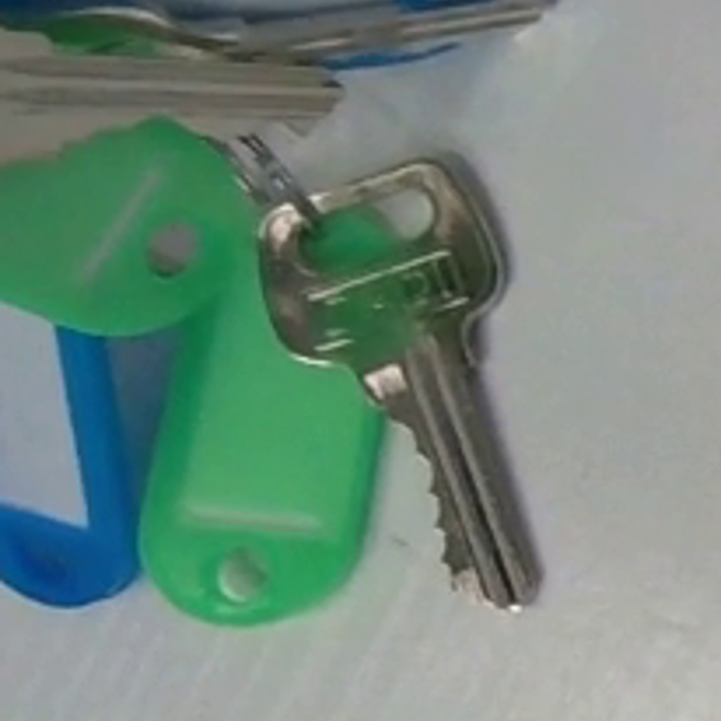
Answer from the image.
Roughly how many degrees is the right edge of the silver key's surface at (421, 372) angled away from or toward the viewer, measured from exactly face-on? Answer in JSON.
{"direction": "toward", "degrees": 20}
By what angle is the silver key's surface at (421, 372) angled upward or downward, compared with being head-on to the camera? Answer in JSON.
{"direction": "up", "degrees": 5}
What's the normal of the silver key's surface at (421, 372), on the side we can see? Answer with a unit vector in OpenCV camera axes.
x=-0.36, y=-0.09, z=-0.93
